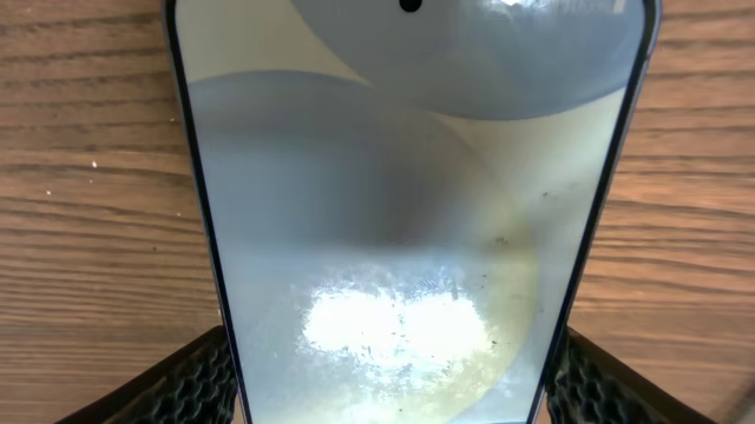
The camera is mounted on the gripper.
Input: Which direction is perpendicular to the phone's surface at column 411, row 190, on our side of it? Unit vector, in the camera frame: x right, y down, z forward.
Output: x=-0.03, y=0.41, z=-0.91
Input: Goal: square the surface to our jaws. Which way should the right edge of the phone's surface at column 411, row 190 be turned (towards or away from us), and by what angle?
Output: turn it away from us by 1 degree
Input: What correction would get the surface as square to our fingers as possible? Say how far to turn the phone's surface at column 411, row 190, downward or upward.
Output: turn it downward by 2 degrees
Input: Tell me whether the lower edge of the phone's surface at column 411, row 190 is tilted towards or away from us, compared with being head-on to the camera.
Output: away from us
